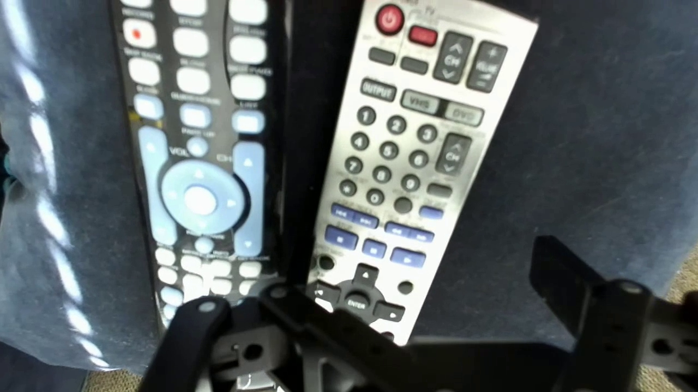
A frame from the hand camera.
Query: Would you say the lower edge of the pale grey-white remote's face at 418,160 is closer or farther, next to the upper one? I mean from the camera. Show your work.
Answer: Normal (right, down, forward): x=-0.05, y=0.43, z=-0.90
Result: Farther.
